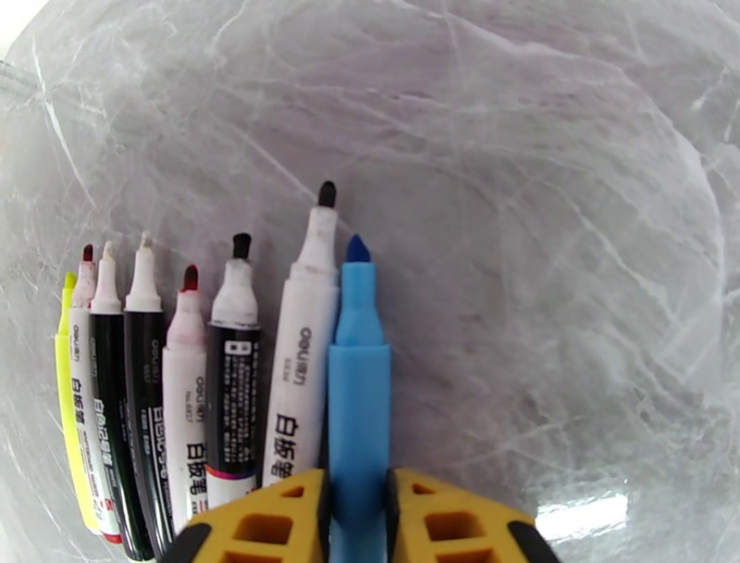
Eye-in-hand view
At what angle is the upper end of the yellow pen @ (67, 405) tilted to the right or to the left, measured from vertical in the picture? Left by 6°.
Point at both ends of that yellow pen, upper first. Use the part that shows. (65, 272) and (94, 534)
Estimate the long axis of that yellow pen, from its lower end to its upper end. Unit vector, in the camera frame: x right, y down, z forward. x=0.02, y=-1.00, z=0.09
